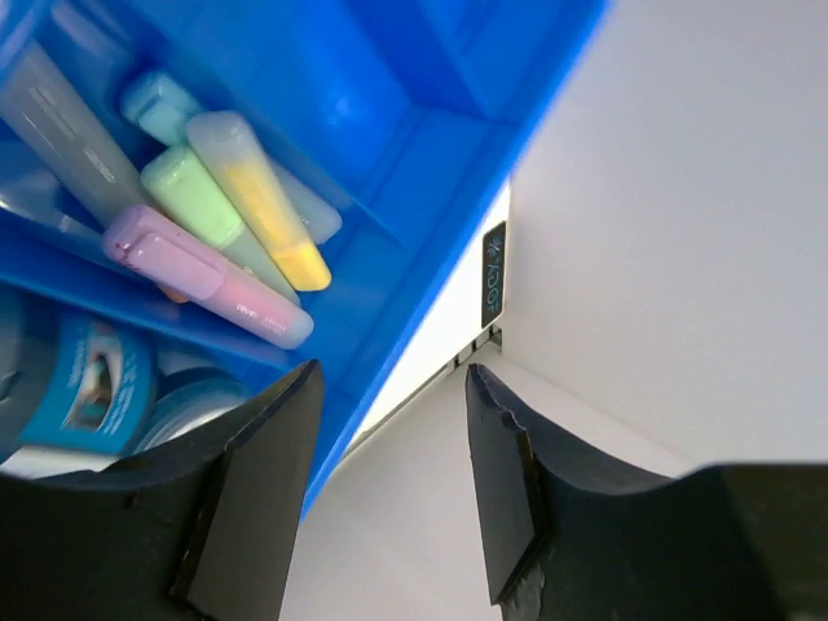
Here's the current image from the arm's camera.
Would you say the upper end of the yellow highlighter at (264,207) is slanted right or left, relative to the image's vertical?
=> left
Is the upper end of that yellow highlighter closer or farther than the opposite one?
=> closer
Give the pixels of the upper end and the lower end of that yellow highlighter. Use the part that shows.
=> (205,111) and (318,292)
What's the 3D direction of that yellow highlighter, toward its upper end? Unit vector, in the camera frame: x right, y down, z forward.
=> (-0.15, -0.48, -0.86)
